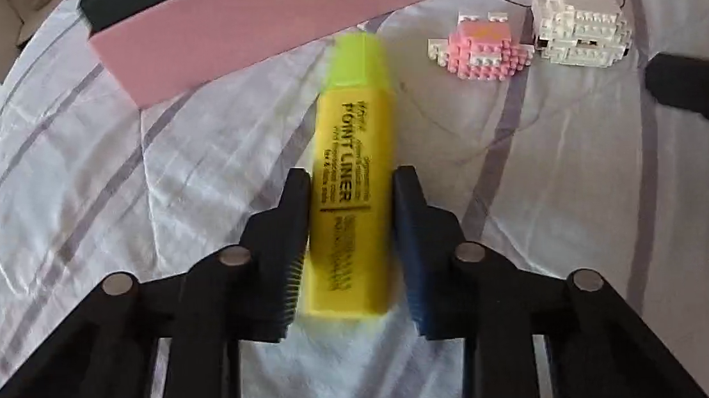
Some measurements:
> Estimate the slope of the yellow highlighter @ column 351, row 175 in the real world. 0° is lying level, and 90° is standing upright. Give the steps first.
Ends: upper column 359, row 32; lower column 343, row 318
Axis, lower to upper (right, down, forward): x=0.05, y=-0.95, z=0.31
Up: x=-0.10, y=-0.40, z=-0.91
Result: 5 degrees.
